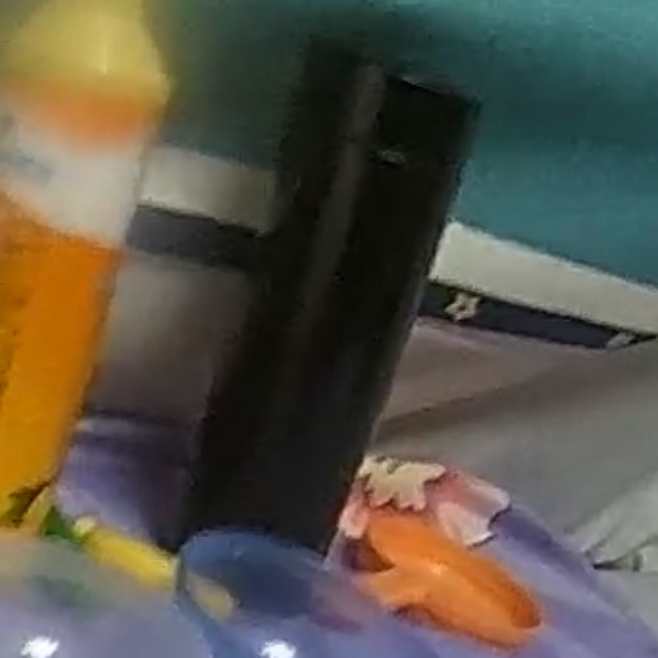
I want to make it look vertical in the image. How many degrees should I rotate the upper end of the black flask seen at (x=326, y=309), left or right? Turn it 18° left.
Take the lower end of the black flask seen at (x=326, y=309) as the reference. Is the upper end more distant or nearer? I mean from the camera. Nearer.
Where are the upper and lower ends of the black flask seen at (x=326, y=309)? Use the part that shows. (x=402, y=57) and (x=236, y=563)
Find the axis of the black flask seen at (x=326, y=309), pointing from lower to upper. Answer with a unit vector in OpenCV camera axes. [0.35, -0.92, -0.19]
